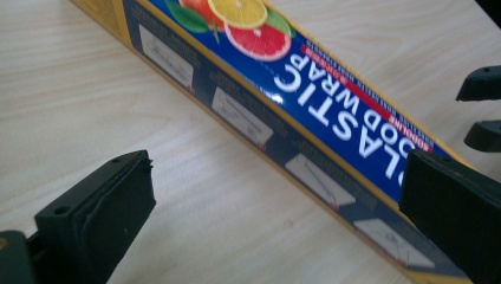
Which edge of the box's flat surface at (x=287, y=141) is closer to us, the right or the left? the right edge
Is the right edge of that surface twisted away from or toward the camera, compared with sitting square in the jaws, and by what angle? 34° toward the camera
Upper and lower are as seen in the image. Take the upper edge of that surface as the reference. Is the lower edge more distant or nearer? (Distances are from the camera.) more distant
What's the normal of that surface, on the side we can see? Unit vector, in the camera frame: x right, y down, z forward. (-0.56, 0.68, -0.48)
